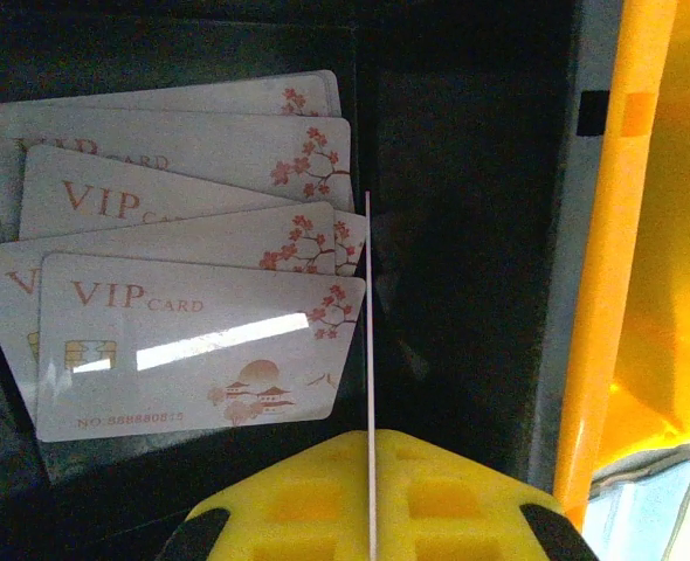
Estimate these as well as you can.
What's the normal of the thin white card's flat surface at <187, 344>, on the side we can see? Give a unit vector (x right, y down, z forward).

[0.40, 0.34, -0.85]

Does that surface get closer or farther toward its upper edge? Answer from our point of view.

Closer

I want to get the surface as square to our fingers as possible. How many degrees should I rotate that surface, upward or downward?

Turn it 3° downward

